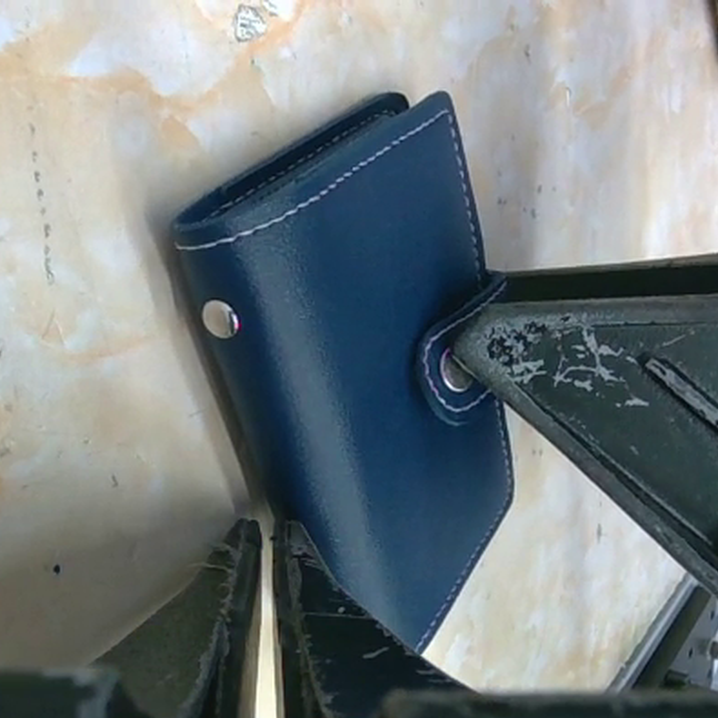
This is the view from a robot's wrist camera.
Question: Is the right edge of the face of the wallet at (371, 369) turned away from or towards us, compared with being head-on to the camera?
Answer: Away

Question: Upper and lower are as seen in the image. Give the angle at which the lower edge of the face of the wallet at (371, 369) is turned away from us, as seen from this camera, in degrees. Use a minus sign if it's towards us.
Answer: 7

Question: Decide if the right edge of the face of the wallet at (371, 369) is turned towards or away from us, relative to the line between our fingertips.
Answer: Away

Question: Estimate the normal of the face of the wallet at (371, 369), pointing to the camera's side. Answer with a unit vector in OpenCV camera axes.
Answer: (0.81, 0.06, -0.58)

